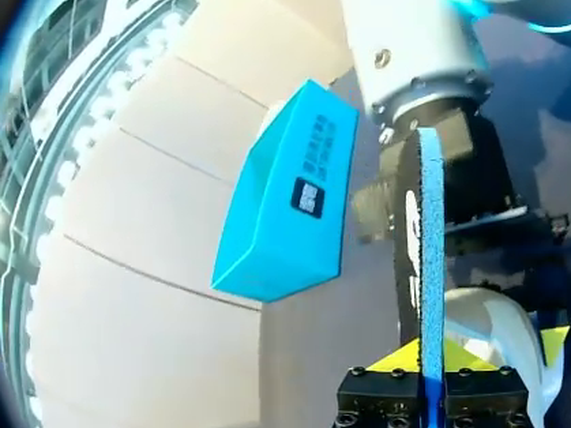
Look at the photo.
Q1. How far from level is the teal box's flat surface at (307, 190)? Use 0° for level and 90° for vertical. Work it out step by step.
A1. Normal (right, down, forward): (0.44, -0.35, -0.82)
Up: (-0.87, -0.36, -0.33)
Result: 89°.

